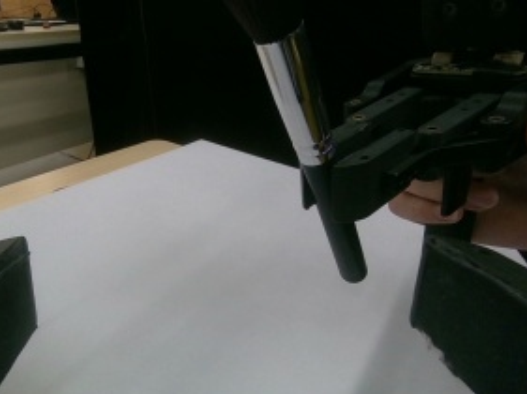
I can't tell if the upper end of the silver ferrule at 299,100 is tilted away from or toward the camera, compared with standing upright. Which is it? Toward the camera
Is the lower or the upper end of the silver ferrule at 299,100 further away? The lower end
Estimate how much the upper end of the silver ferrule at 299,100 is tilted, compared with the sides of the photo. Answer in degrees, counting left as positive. 18
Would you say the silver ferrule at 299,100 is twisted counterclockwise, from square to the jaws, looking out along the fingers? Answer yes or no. Yes
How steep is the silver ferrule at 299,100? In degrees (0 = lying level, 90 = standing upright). 58°
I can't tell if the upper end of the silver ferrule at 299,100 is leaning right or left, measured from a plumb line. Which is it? Left
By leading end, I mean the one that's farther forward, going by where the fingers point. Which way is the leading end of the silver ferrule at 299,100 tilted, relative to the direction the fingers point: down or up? Down
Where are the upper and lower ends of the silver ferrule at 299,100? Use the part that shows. 277,34 and 319,163
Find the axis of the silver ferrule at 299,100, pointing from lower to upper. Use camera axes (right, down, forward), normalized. (-0.32, -0.67, -0.67)
